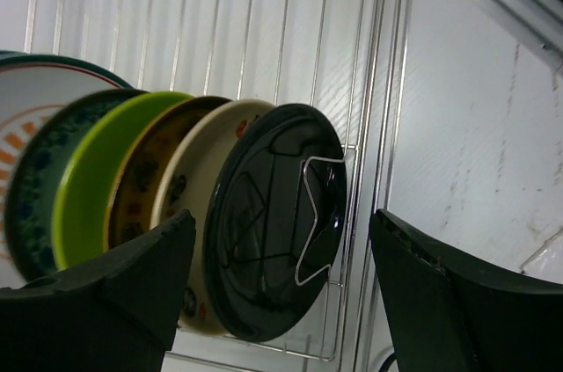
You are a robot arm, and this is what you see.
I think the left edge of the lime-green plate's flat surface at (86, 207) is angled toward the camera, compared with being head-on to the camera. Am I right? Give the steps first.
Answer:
Normal (right, down, forward): (0.89, 0.13, -0.44)
Result: Yep.
